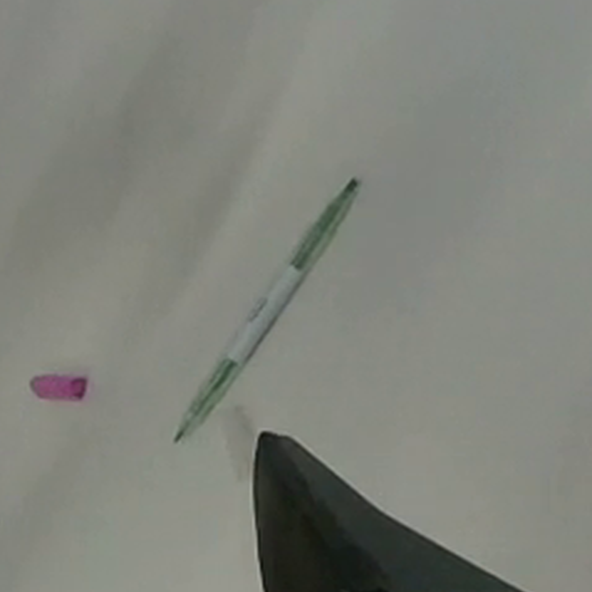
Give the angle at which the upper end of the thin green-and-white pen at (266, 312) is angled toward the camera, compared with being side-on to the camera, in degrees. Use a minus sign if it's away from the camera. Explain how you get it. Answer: Ends: upper (358, 179); lower (177, 442)
Axis, lower to upper (right, down, forward): x=0.56, y=-0.82, z=-0.05
Result: 5
